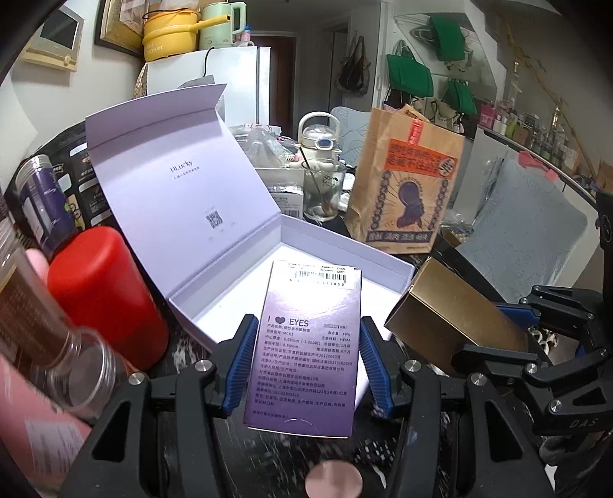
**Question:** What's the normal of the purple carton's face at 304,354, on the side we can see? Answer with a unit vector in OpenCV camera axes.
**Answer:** [0.05, -0.55, -0.83]

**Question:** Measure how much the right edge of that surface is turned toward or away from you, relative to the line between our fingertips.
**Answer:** 2° away from me.

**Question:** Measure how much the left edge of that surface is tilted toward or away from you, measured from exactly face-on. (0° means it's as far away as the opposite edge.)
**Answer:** 2° toward me.

